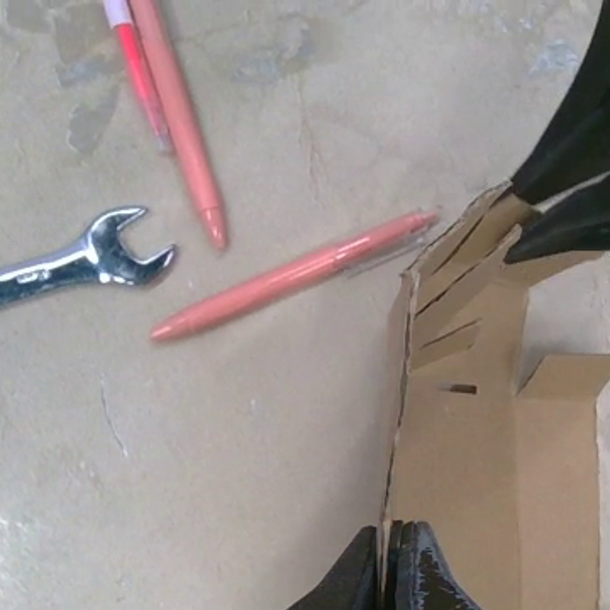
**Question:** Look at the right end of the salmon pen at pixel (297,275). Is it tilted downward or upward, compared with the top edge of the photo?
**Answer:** up

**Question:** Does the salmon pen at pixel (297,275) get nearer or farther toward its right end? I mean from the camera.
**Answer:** farther

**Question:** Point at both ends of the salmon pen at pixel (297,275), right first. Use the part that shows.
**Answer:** (437,214) and (152,338)

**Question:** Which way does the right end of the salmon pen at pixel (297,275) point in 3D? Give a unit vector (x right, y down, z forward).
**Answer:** [0.88, -0.41, 0.26]

